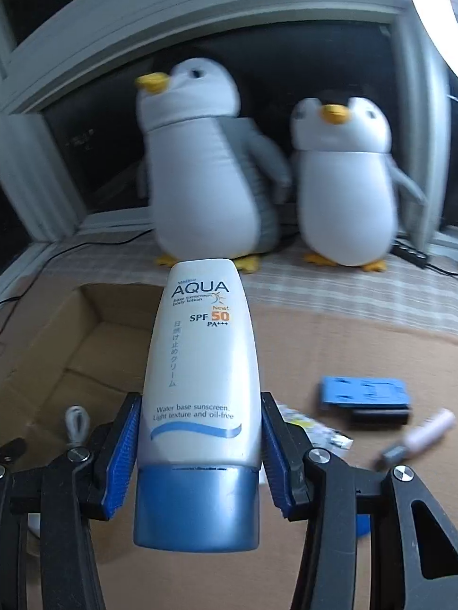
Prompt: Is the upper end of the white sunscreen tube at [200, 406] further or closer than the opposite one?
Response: further

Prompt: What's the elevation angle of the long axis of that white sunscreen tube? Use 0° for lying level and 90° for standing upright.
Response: 6°

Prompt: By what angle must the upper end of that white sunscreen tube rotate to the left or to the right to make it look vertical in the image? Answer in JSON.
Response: {"turn": "left", "degrees": 1}

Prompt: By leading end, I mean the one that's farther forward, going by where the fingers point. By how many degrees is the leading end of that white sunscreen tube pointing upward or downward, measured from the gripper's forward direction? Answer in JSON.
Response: {"direction": "up", "degrees": 39}

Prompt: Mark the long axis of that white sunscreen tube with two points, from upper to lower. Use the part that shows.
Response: [202, 258] and [197, 552]

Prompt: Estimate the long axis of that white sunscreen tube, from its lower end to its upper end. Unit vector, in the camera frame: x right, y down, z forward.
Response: x=-0.05, y=-0.76, z=0.64

